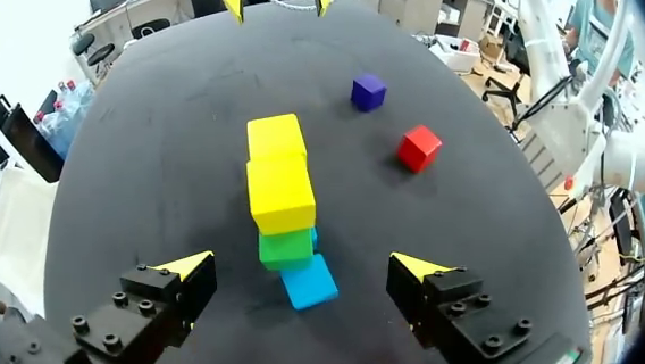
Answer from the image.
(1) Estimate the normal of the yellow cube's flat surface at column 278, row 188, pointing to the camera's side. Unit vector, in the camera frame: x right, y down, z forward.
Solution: x=0.03, y=-0.52, z=-0.86
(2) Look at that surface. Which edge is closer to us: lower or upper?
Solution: lower
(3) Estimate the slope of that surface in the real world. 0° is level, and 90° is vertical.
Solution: 2°
